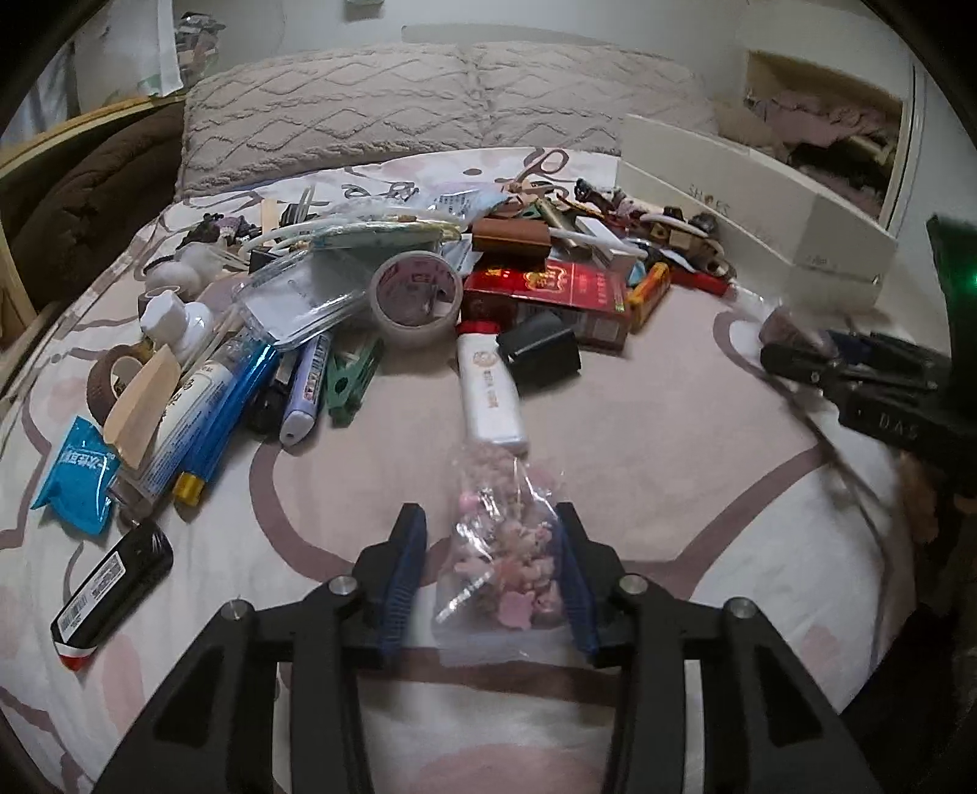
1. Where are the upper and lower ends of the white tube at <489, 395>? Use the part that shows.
<470, 331> and <508, 460>
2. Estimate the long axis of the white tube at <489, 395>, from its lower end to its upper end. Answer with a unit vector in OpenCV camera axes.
(-0.21, -0.71, 0.67)
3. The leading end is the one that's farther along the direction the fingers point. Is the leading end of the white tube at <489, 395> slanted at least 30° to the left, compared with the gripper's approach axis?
No
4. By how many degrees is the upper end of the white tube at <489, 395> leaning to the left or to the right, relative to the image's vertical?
17° to the left
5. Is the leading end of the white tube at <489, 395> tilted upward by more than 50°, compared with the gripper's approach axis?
No
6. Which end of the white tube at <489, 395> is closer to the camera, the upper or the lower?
The lower end
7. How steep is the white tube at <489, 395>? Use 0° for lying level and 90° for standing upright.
2°
